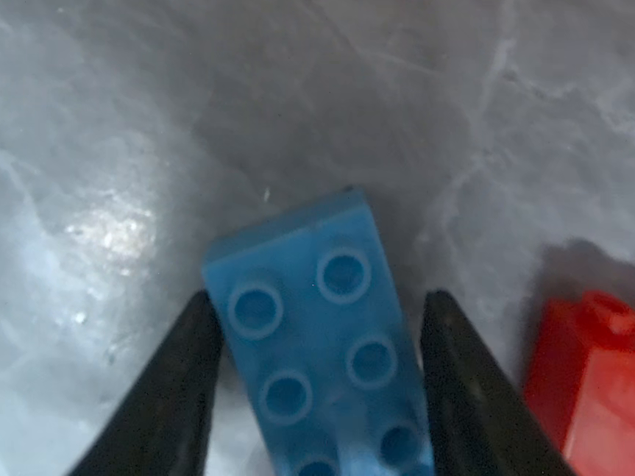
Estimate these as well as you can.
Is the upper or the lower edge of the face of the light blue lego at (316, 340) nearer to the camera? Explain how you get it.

Normal (right, down, forward): x=0.05, y=0.37, z=-0.93
Result: upper

